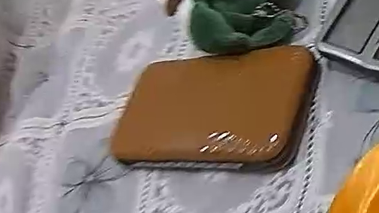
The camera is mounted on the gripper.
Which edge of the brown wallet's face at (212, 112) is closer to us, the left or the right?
The right edge

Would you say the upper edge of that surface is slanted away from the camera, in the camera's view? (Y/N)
Y

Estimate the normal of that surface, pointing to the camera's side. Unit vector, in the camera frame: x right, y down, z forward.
x=-0.60, y=-0.53, z=-0.60

